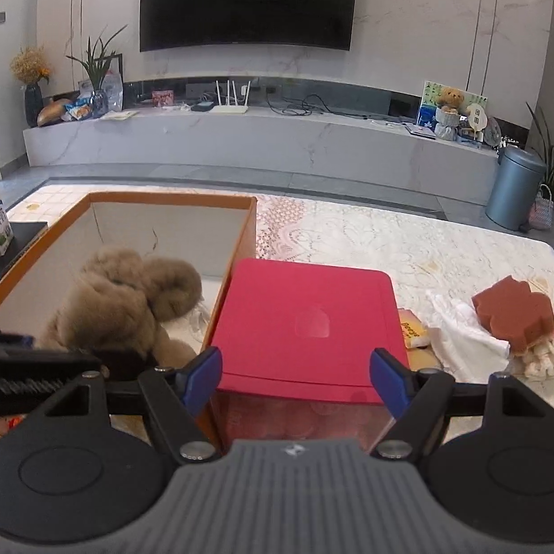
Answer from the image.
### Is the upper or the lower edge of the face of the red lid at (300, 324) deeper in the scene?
the upper edge

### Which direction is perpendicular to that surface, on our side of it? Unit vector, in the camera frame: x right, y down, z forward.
[0.04, -0.77, -0.64]

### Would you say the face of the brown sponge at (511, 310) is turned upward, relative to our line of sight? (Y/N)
Y

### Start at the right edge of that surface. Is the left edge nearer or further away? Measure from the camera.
further away

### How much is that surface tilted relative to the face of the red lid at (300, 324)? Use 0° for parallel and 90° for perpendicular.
43°

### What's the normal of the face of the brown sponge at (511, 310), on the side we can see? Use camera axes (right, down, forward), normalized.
[-0.52, -0.83, -0.17]

